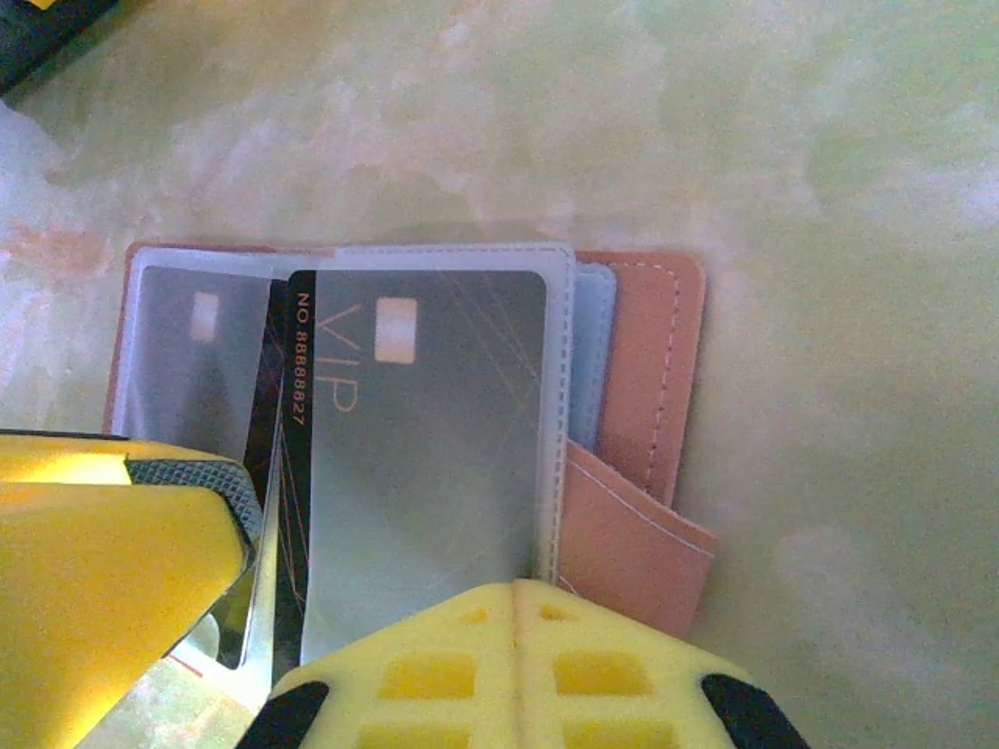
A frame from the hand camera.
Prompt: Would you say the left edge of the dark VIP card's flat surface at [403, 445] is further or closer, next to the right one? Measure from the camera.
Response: further

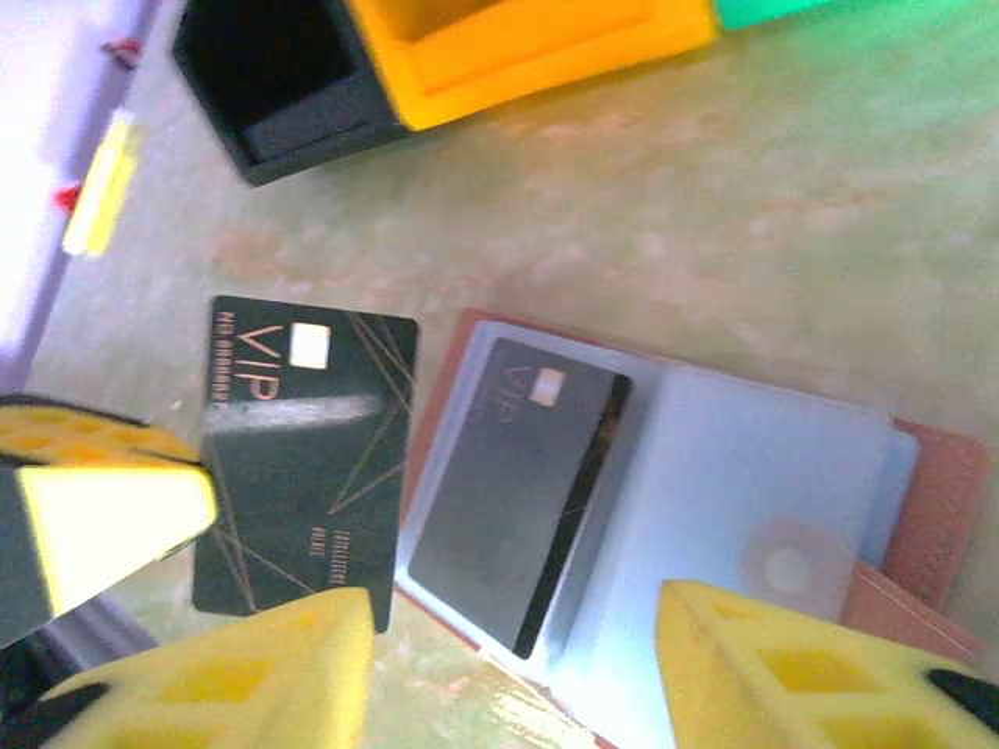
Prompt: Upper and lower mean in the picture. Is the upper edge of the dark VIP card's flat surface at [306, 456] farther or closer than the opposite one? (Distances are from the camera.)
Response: closer

